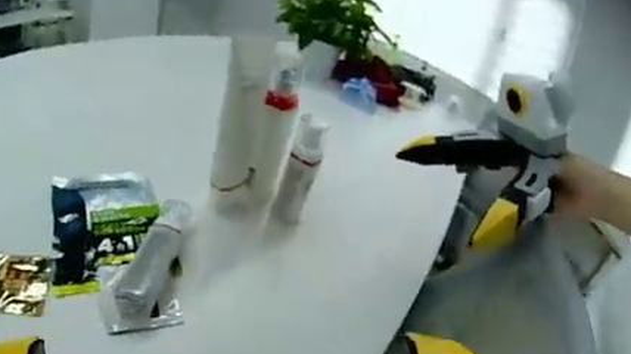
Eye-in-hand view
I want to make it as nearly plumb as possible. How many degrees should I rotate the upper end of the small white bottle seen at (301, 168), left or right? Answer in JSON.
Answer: {"turn": "right", "degrees": 3}
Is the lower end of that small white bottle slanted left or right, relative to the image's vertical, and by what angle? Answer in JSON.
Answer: {"direction": "left", "degrees": 16}
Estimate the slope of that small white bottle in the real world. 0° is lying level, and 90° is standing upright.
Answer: 85 degrees
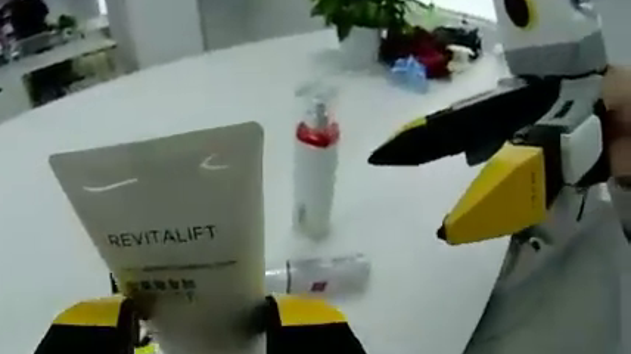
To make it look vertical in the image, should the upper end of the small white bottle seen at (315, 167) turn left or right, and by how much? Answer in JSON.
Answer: {"turn": "left", "degrees": 3}
